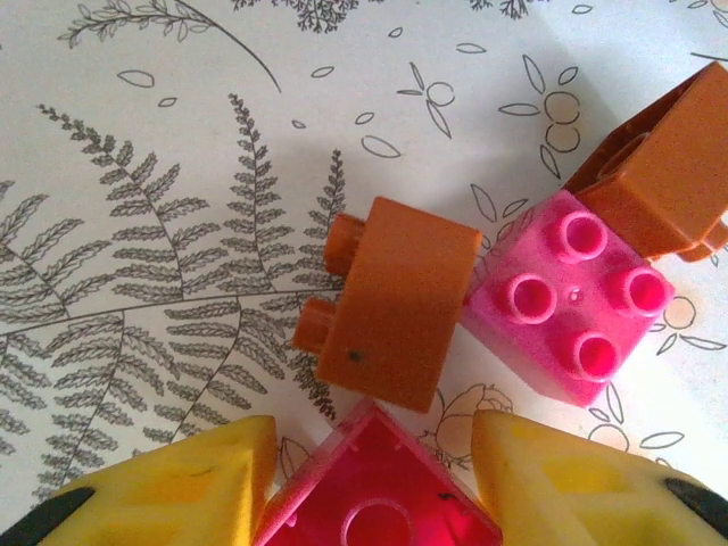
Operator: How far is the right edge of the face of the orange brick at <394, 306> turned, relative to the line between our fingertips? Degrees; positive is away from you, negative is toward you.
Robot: 4
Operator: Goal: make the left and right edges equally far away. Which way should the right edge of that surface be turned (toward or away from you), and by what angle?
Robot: Turn it 6 degrees toward me.
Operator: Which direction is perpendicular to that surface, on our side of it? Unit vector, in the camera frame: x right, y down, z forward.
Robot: [0.04, -0.12, -0.99]
